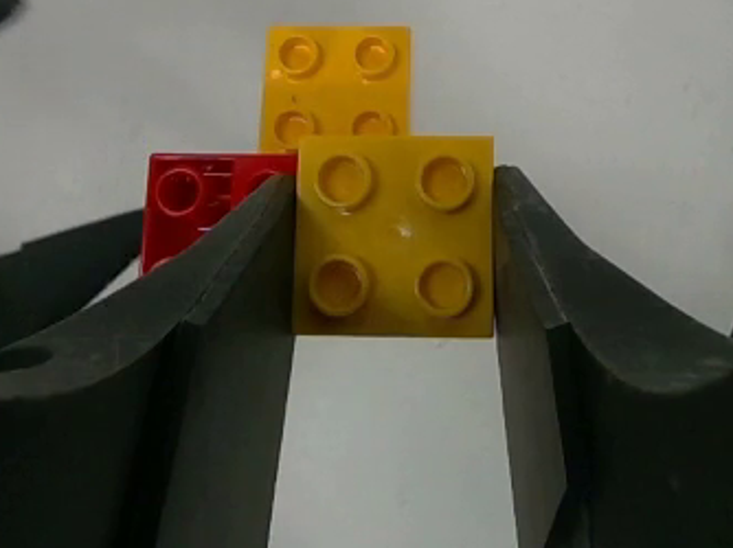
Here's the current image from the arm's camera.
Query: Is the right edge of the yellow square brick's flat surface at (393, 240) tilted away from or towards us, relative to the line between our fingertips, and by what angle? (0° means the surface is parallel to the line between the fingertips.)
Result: Towards us by 3°
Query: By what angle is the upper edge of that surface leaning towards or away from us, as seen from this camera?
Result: Away from us by 6°
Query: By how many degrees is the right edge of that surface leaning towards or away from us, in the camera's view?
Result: Towards us by 5°
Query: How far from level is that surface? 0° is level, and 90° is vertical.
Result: 29°
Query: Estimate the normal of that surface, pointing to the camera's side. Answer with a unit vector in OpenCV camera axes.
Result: (-0.12, -0.06, -0.99)
